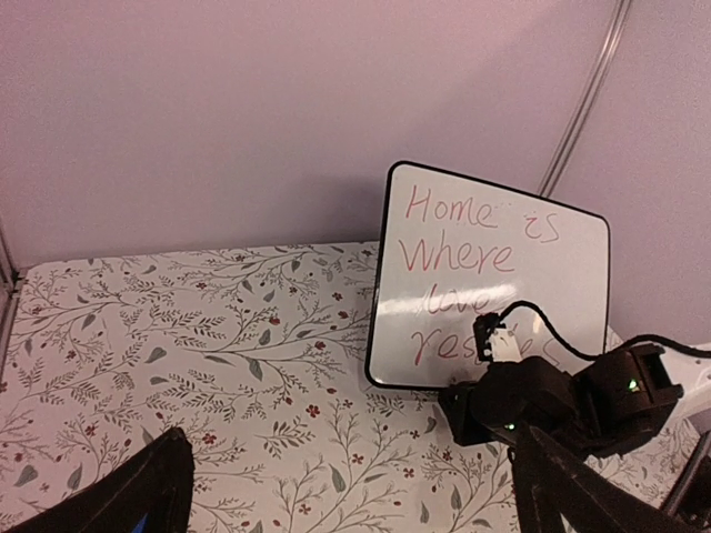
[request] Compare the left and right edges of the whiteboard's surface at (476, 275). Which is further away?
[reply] right
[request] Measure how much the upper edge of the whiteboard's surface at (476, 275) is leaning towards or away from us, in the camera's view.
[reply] 5 deg away
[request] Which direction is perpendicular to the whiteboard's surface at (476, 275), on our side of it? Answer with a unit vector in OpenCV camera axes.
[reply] x=0.20, y=-0.10, z=-0.97
